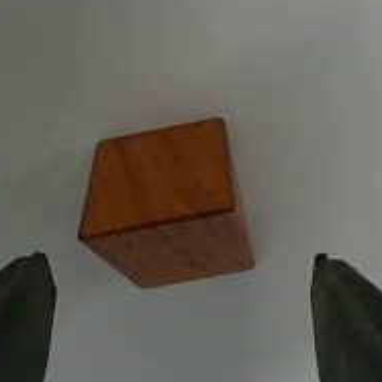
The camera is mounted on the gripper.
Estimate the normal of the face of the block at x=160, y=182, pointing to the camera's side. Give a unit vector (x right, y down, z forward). x=-0.20, y=-0.83, z=-0.52
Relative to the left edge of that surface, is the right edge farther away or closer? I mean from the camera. Closer.
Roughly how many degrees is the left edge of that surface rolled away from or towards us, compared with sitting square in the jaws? 10° away.
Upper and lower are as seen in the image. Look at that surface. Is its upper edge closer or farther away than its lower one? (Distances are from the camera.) Farther away.
